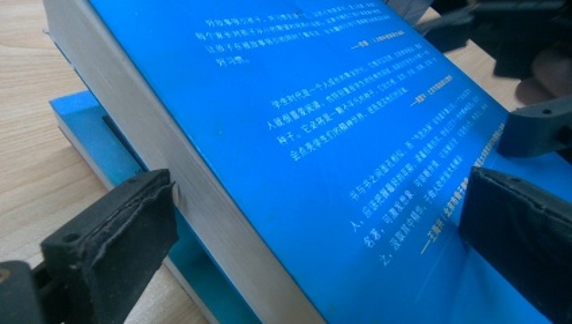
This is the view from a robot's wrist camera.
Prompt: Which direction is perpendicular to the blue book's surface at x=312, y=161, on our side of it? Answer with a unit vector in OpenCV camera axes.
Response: (0.39, -0.50, -0.77)

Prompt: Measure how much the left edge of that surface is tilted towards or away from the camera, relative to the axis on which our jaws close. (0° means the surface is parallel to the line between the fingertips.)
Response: 23 degrees towards

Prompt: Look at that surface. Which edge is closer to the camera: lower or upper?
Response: Lower

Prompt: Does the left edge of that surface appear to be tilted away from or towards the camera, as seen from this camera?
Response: Towards

